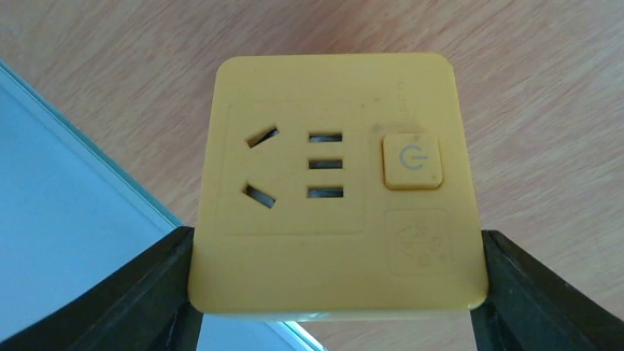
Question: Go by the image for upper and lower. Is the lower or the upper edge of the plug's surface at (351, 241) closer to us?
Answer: the lower edge

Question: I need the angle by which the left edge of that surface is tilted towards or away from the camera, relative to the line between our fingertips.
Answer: away from the camera by 1°

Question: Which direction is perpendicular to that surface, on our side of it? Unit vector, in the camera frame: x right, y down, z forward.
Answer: [-0.08, -0.29, -0.95]

